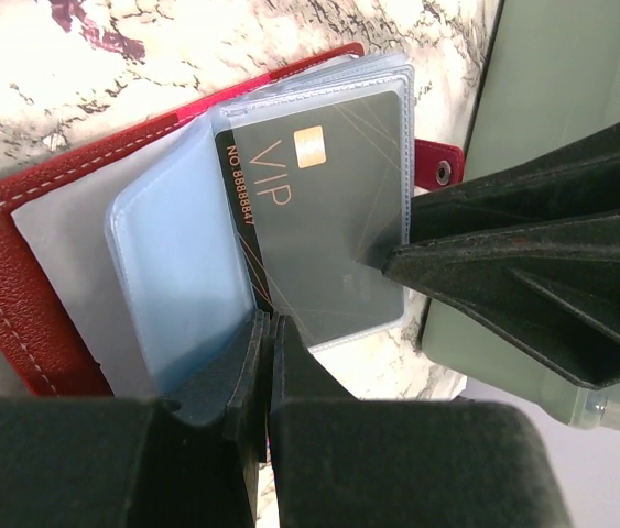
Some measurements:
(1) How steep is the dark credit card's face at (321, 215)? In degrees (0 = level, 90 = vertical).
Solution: 39 degrees.
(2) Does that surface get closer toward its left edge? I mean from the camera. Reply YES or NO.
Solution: YES
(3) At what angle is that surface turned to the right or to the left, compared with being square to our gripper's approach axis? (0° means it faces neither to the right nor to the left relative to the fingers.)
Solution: 18 degrees right.
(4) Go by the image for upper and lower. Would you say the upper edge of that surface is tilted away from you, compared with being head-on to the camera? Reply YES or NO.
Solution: NO
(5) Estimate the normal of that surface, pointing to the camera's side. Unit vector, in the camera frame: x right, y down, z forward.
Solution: [0.33, 0.48, -0.81]
